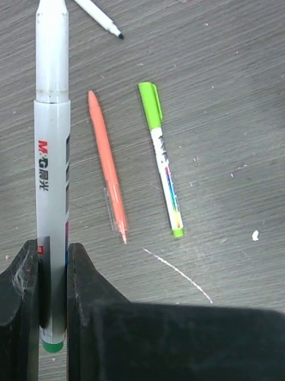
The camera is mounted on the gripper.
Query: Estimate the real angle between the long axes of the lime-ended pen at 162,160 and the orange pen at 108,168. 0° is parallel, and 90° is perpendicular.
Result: 1 deg.
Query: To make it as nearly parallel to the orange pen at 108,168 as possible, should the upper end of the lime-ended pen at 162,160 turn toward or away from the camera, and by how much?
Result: Turn it 1 deg toward the camera.
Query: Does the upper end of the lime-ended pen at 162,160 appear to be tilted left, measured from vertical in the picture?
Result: Yes.
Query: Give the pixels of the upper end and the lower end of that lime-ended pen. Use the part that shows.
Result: 145,81 and 179,237
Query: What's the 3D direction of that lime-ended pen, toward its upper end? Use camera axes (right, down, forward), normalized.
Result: x=-0.21, y=-0.98, z=-0.06
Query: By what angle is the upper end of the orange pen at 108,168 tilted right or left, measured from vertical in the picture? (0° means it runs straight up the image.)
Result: 13 deg left.
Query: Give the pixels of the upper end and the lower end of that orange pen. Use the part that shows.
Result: 90,91 and 125,243
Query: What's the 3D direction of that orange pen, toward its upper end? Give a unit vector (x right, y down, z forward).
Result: x=-0.22, y=-0.97, z=-0.07
